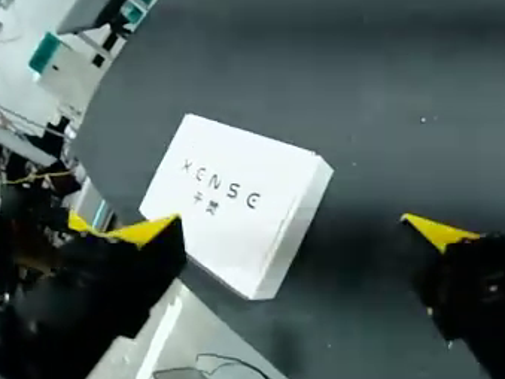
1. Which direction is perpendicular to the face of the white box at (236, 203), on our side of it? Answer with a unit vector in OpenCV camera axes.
(-0.55, -0.27, -0.79)
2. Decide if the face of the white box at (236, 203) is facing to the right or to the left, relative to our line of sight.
left
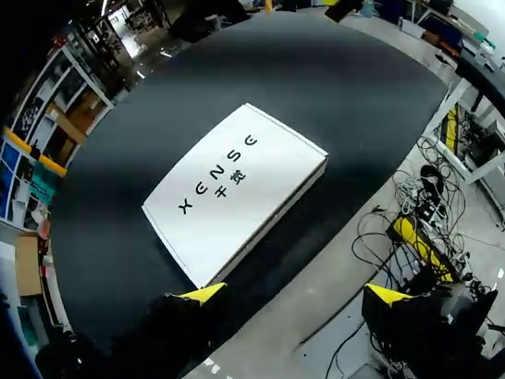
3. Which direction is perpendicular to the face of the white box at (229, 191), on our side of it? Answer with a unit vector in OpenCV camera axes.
(-0.22, -0.37, -0.90)
